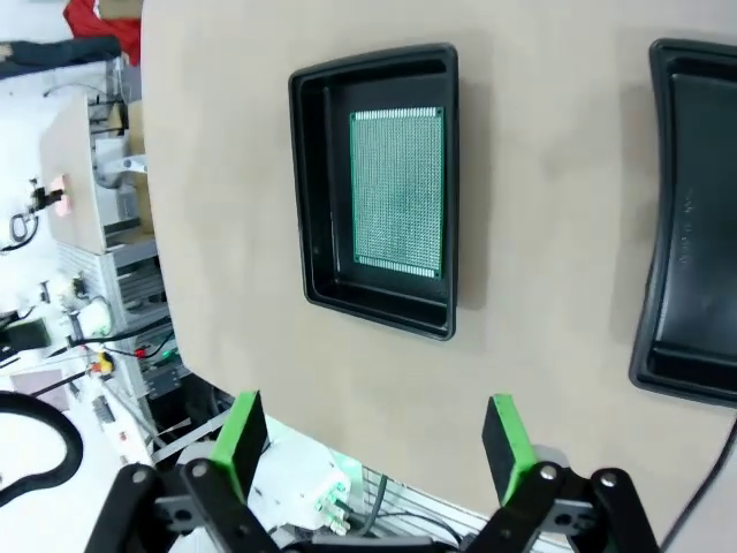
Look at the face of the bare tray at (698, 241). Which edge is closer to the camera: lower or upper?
upper
